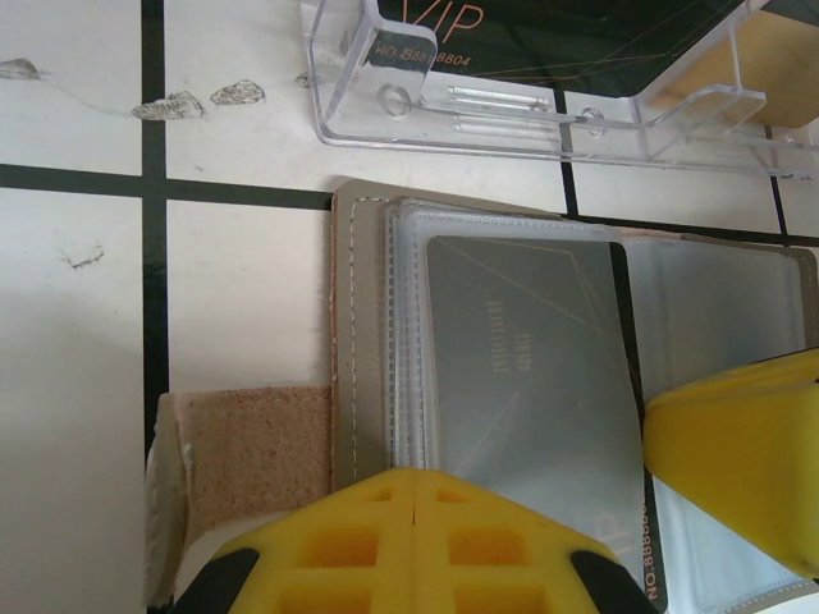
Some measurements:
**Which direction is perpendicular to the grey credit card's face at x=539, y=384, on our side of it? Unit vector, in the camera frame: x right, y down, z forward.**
[0.40, -0.16, -0.90]

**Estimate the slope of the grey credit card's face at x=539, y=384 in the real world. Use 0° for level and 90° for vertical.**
2 degrees

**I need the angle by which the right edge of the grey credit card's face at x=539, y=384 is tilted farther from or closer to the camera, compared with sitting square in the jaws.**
farther by 24 degrees

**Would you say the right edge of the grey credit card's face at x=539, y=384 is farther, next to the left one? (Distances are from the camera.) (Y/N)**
Y

